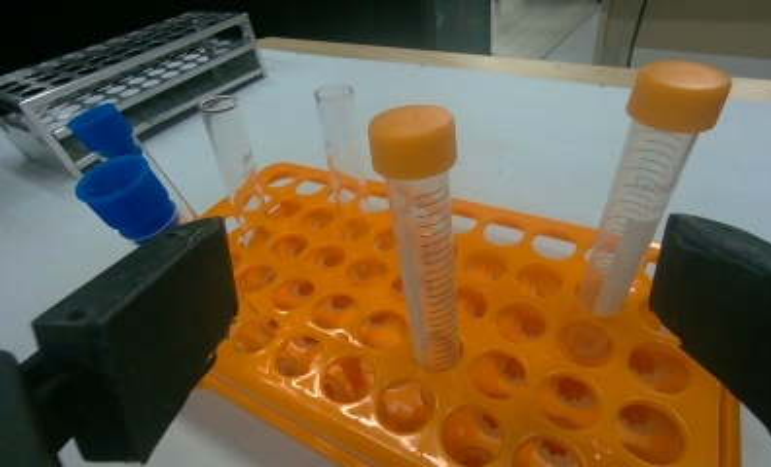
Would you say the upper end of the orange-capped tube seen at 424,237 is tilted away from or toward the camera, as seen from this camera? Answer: Toward
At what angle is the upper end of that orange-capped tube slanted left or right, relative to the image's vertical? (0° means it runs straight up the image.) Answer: 6° left
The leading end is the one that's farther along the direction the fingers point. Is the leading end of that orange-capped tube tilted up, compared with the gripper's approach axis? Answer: No
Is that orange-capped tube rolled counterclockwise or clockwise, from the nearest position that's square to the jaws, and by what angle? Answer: 7° counterclockwise
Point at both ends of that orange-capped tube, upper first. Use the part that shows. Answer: 410,105 and 438,370
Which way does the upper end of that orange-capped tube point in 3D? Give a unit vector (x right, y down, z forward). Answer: x=-0.14, y=-0.79, z=-0.60
